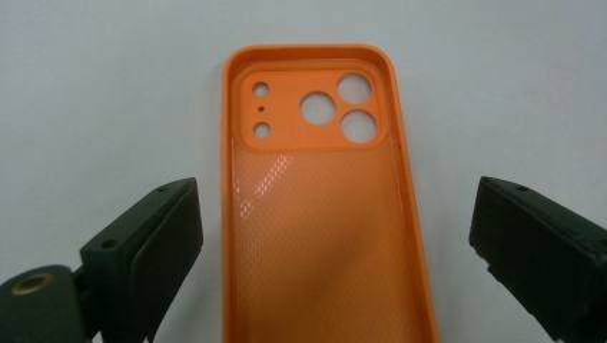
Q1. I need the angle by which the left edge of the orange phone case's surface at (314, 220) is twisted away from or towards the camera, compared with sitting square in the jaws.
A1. Towards by 5°.

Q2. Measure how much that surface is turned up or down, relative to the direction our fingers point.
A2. Up by 34°.

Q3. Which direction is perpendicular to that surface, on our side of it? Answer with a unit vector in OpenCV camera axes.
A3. x=0.08, y=-0.28, z=-0.96

